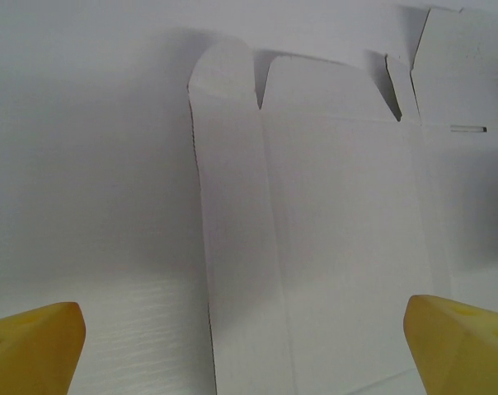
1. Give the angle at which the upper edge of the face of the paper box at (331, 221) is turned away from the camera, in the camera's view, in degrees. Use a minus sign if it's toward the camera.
6
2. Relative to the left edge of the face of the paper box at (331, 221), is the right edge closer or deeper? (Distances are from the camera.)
Deeper
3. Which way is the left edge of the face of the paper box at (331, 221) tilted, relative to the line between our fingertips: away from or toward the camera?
Toward
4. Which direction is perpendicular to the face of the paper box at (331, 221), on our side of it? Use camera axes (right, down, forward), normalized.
[0.41, -0.14, -0.90]
